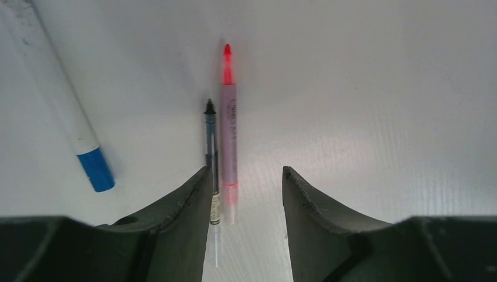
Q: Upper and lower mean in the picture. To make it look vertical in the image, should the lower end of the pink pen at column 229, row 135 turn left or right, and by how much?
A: Turn it left by 1°.
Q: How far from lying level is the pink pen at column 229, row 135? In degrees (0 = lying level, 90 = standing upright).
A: 0°.
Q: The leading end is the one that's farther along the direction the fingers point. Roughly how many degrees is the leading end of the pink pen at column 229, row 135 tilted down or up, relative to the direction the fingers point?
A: Up by 61°.
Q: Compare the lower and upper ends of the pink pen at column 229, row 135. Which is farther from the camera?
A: The lower end.
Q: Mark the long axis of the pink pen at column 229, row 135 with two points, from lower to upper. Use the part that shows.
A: column 231, row 224 and column 227, row 44
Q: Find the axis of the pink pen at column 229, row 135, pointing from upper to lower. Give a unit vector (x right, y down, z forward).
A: (-0.01, 0.93, 0.37)
